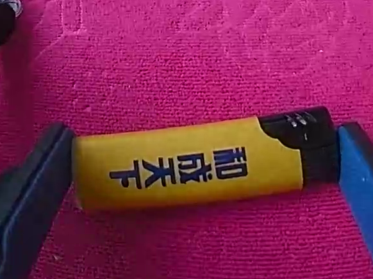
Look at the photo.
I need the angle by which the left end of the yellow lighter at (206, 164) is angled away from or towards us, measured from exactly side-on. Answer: 1° away from us
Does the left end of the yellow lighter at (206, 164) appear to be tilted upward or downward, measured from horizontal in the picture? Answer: downward
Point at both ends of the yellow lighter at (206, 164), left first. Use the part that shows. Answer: (73, 179) and (337, 138)
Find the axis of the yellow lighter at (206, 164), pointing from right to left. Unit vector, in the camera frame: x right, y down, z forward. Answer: (-0.99, 0.15, 0.06)
